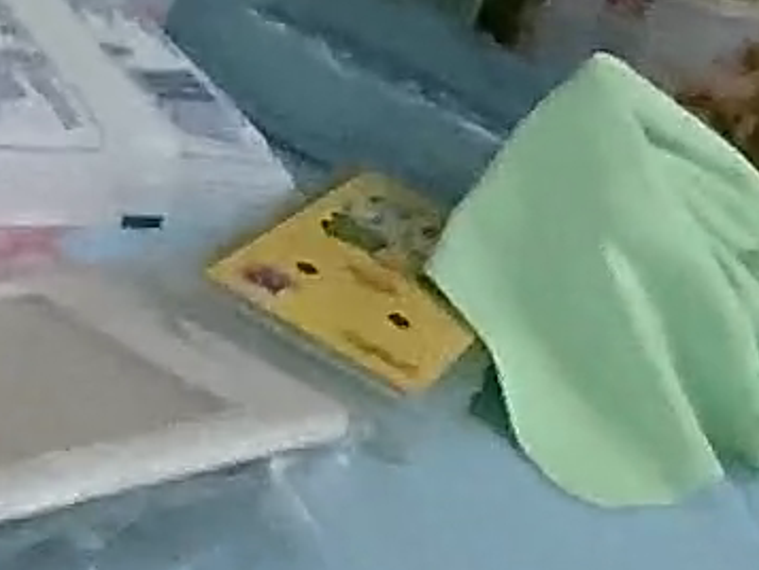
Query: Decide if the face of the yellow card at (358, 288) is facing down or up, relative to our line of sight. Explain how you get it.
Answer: Normal (right, down, forward): (0.38, -0.81, -0.44)
Result: Up
